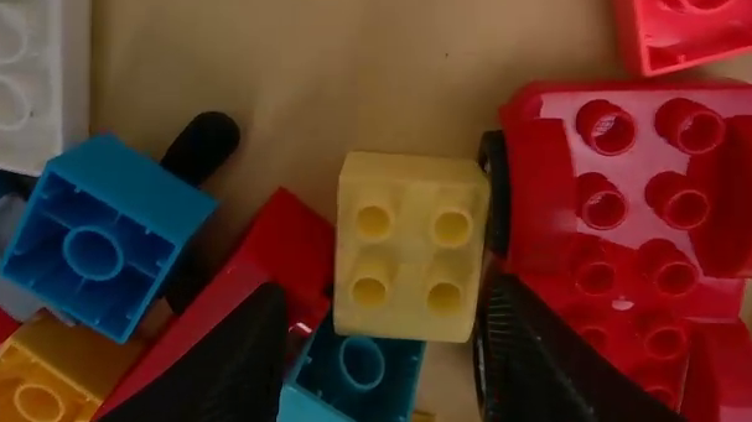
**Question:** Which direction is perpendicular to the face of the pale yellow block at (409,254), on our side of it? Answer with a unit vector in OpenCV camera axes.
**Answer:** x=-0.08, y=0.39, z=-0.92

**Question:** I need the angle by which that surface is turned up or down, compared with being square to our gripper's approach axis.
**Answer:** 13° up

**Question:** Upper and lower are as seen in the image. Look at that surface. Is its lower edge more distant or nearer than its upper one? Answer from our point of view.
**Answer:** more distant

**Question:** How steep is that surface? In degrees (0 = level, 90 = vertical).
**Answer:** 4°

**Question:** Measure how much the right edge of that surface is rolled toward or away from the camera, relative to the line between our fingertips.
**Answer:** 3° toward

